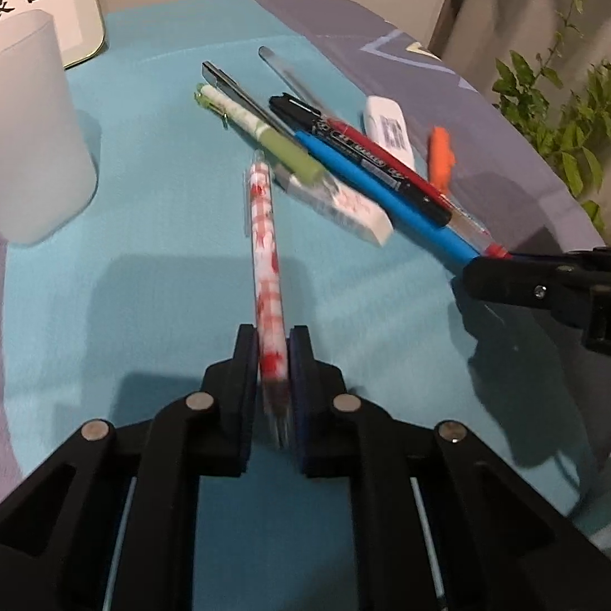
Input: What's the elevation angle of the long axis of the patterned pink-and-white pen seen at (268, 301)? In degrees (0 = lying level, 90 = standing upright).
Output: 1 degree
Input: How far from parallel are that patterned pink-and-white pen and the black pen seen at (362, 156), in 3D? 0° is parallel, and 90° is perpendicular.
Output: 38 degrees
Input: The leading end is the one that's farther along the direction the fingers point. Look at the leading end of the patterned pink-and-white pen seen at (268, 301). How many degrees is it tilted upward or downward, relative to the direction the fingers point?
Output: 42 degrees upward
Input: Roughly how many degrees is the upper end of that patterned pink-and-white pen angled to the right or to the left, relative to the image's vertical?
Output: 4 degrees to the left
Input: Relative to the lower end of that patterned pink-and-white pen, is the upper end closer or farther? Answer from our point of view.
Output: farther
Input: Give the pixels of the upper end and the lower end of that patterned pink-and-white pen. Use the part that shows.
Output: (258, 155) and (280, 446)
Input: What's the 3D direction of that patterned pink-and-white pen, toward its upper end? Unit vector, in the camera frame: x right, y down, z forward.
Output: (-0.12, -0.91, 0.39)
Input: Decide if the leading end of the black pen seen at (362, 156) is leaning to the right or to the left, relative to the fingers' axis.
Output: to the left
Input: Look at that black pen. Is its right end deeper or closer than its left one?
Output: closer
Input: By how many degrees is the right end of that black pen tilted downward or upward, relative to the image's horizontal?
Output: 35 degrees downward
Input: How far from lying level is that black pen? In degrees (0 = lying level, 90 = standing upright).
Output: 2 degrees
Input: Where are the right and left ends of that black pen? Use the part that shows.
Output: (448, 223) and (271, 97)
